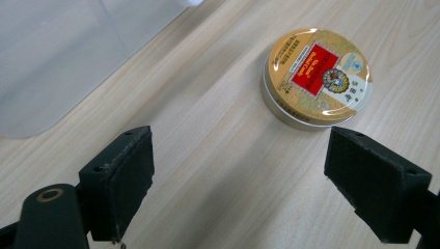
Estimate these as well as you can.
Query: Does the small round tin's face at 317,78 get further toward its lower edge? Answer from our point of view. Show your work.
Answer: Normal (right, down, forward): (0.06, -0.32, -0.95)
Result: No
